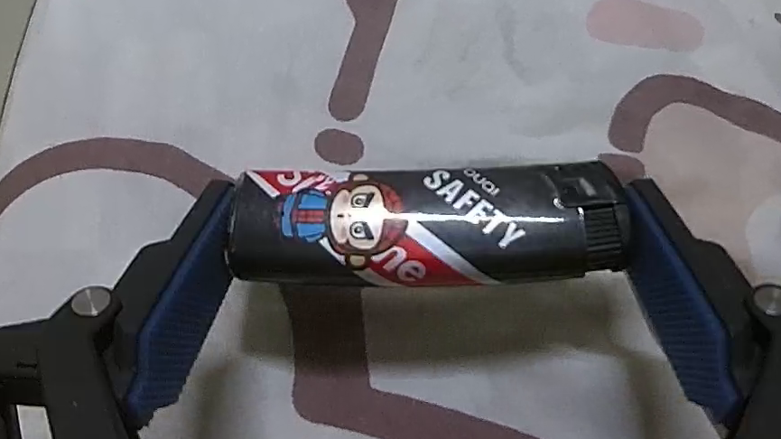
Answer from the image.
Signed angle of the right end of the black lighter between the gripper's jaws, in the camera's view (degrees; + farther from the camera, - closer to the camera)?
0
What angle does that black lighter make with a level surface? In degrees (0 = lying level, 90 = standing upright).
2°
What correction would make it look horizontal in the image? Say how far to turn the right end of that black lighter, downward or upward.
turn it 2° downward
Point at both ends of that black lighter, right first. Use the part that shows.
[628, 214] and [227, 228]
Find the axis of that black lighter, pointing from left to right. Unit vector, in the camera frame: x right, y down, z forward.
x=1.00, y=-0.03, z=-0.07
